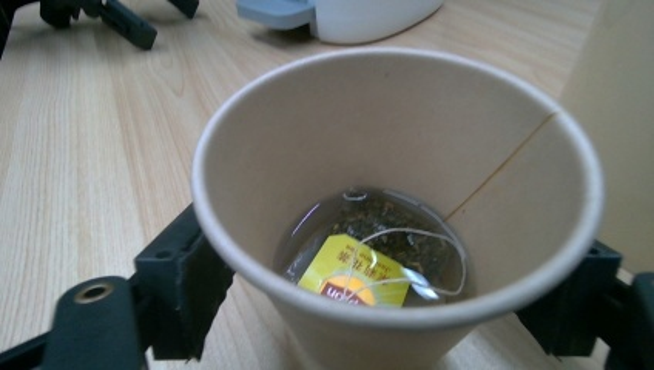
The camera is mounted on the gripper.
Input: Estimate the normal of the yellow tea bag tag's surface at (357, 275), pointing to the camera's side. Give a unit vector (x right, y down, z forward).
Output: (-0.09, -0.57, -0.82)
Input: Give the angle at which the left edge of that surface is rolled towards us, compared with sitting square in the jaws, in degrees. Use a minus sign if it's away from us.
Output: -6
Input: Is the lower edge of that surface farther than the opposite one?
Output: Nope.
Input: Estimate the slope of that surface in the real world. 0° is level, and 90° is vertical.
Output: 9 degrees.
